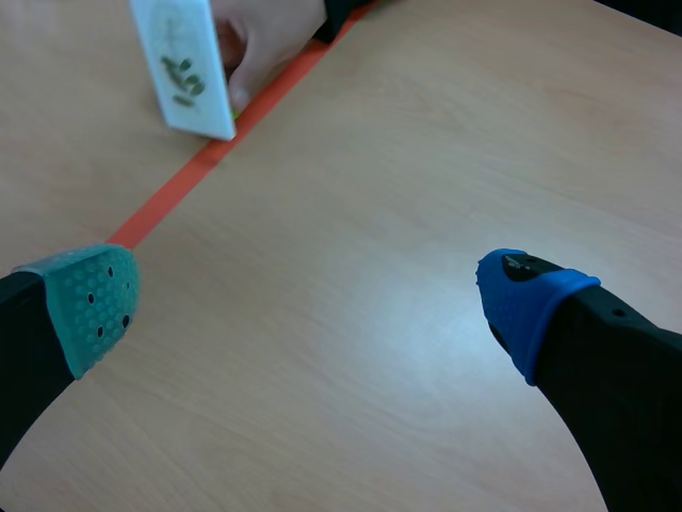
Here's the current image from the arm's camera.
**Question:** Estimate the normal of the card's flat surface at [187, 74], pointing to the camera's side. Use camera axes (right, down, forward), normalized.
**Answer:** x=-0.31, y=0.68, z=-0.66

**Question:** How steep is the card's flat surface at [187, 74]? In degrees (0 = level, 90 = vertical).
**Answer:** 74°

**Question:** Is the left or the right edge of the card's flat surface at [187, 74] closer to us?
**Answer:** right

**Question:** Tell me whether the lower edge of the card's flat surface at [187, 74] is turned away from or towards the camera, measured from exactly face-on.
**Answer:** away

